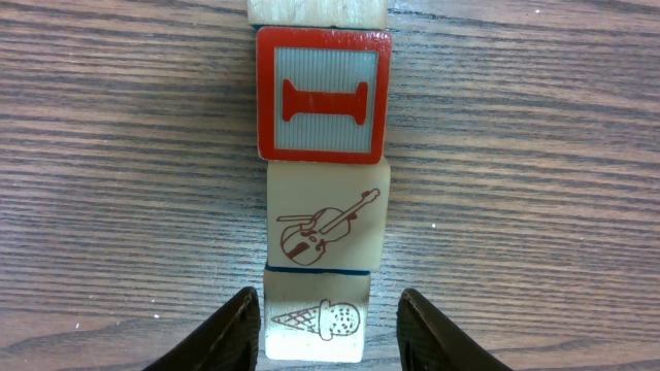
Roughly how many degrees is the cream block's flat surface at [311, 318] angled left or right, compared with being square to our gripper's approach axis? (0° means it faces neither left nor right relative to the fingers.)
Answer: 0°.
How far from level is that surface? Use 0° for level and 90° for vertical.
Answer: 2°.
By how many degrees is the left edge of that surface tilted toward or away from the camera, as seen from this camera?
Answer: Away from the camera by 4°.
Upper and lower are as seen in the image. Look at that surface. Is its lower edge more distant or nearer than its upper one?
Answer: More distant.
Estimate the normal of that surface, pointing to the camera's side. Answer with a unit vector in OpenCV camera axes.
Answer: (-0.01, 0.27, -0.96)
